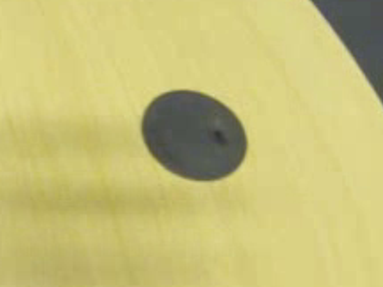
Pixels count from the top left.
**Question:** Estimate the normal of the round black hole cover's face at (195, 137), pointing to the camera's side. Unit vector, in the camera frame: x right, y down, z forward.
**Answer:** x=0.34, y=-0.59, z=-0.74

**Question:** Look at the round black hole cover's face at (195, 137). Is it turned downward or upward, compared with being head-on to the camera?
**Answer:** up

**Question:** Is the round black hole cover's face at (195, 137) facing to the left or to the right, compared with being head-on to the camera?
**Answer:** right

